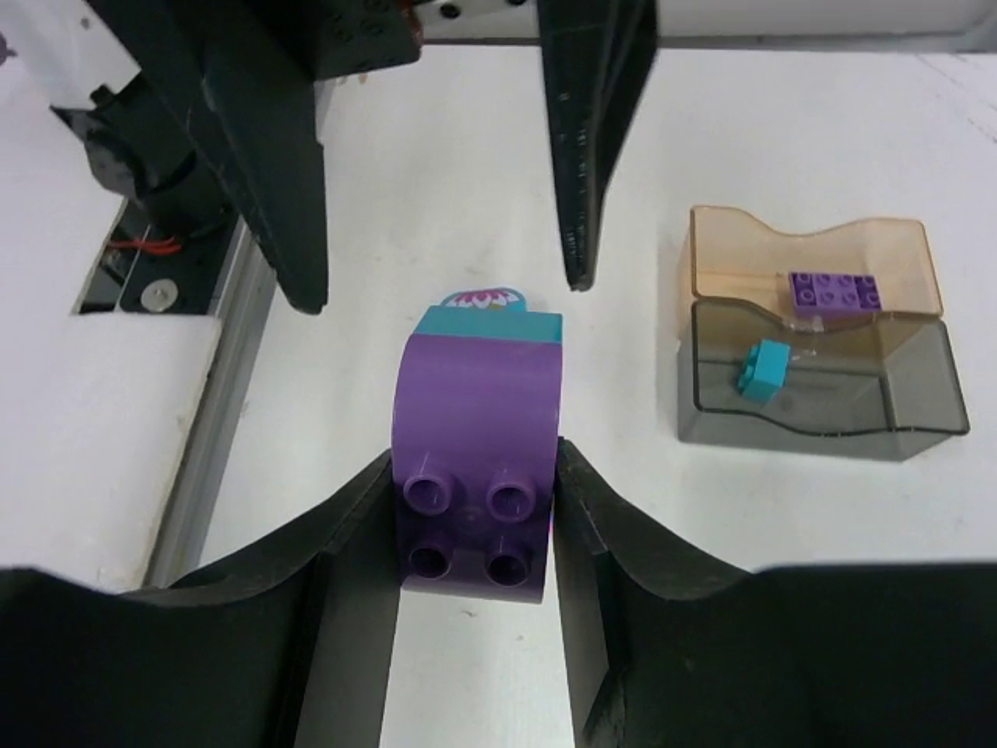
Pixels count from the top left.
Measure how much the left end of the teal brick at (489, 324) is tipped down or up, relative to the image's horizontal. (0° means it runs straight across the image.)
4° up

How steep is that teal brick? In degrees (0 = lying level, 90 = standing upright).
3°

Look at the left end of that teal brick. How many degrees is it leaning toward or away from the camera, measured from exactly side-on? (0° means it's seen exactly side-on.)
4° away from the camera

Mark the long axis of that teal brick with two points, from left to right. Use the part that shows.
(415, 318) and (562, 329)

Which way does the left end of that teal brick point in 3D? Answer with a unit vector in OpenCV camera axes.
(-1.00, -0.08, 0.04)

